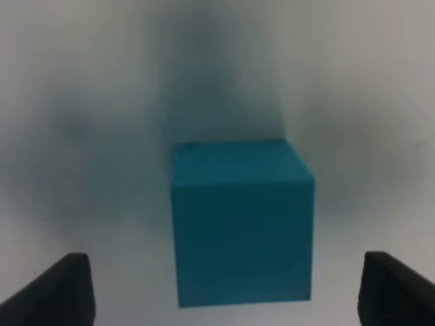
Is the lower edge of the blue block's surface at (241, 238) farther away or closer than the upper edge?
farther away
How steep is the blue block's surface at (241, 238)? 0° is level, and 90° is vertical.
3°
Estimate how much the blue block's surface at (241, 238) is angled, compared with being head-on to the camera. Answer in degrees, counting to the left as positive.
-6
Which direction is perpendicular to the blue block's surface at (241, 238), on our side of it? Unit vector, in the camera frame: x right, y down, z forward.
[0.03, 0.26, -0.97]
